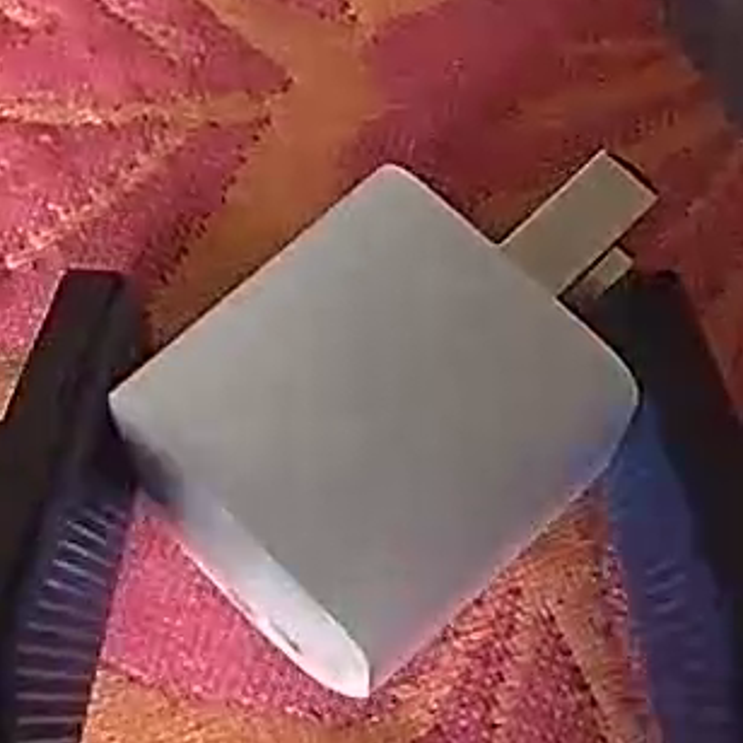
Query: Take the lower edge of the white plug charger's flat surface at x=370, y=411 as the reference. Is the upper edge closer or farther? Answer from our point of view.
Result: Farther.
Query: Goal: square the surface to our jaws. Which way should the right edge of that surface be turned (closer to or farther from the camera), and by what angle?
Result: Turn it 5° closer to the camera.
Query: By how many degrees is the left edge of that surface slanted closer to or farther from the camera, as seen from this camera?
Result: 7° closer.
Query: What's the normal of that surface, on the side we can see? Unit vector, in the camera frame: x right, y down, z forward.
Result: [0.12, -0.32, -0.94]
